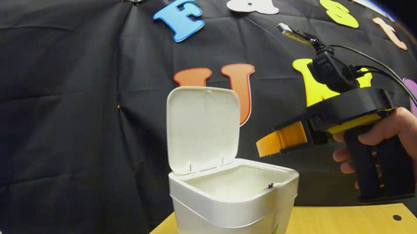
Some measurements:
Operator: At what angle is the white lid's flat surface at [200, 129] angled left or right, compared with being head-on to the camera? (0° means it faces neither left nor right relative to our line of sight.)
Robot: 35° right
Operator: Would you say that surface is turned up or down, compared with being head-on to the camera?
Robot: down
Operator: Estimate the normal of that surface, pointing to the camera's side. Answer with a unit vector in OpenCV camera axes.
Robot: x=0.61, y=0.07, z=-0.79
